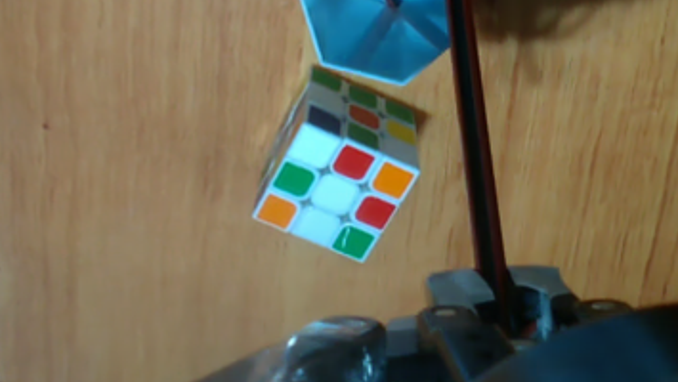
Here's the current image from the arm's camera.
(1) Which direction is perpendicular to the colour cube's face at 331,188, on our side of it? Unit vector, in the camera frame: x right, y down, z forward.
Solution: [-0.03, 0.55, -0.83]
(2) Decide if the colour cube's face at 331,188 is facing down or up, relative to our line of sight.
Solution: Down.
